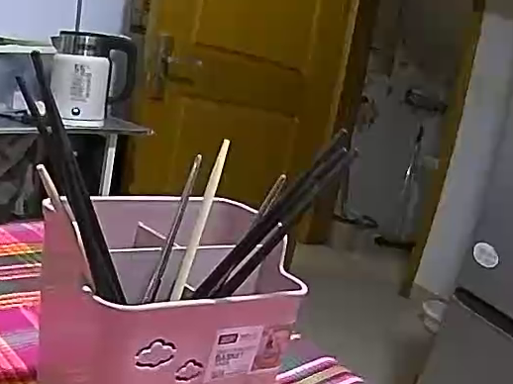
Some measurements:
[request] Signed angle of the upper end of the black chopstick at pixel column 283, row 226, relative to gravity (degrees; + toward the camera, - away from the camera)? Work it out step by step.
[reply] Ends: upper column 348, row 151; lower column 217, row 301
Axis, lower to upper (right, down, forward): (0.65, -0.75, 0.10)
Up: (0.23, -0.95, -0.20)
Result: -19
